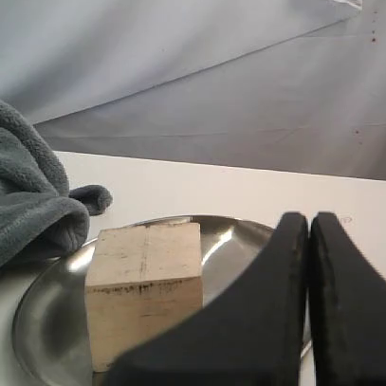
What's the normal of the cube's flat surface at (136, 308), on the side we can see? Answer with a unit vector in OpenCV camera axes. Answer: [-0.02, 0.44, -0.90]
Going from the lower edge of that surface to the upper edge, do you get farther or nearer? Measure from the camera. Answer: nearer
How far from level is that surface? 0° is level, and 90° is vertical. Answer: 90°
